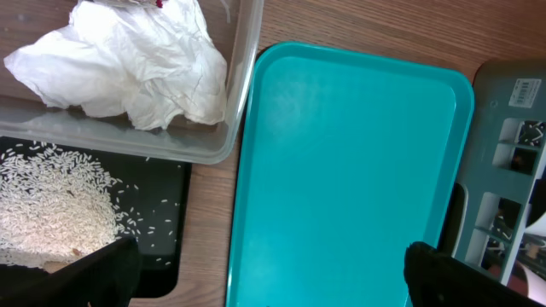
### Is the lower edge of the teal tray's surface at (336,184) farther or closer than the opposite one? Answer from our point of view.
Farther

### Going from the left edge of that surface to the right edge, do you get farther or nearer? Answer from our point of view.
Farther

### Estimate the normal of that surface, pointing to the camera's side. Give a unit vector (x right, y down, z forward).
(0.17, 0.21, -0.96)

